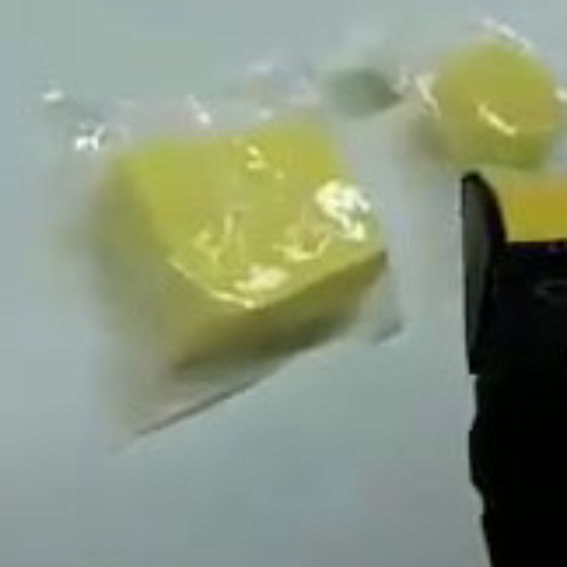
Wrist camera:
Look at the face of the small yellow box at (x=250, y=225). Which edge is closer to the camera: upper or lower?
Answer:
lower
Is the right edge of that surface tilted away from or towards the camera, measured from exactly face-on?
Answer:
away
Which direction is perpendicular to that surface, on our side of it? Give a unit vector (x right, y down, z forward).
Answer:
(0.41, -0.44, -0.80)
